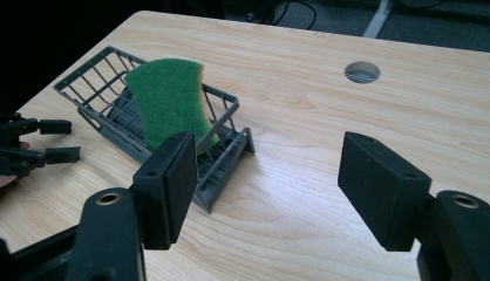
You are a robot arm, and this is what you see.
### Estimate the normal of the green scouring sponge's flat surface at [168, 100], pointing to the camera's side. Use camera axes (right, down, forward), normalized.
[-0.13, 0.20, -0.97]

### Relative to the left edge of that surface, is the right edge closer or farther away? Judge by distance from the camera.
closer

